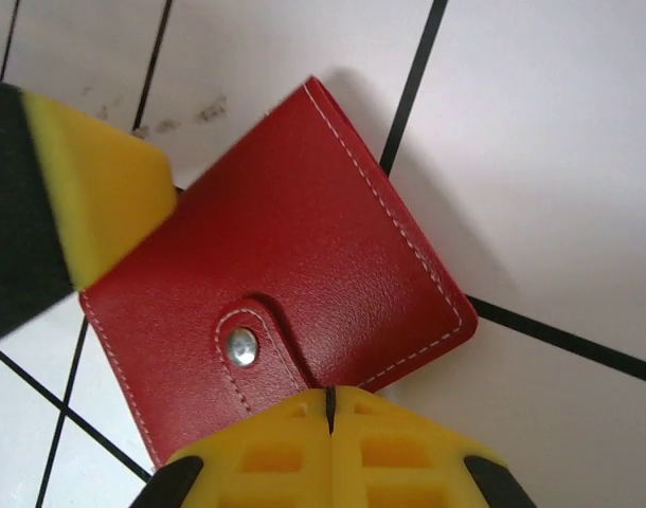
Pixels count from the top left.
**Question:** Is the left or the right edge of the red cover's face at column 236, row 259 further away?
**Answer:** the left edge

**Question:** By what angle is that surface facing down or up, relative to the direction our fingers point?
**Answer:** 28° up

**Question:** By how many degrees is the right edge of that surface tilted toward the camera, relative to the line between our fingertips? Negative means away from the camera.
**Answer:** 25

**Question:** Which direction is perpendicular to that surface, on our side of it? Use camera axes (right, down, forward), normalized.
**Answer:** (-0.43, -0.02, -0.90)

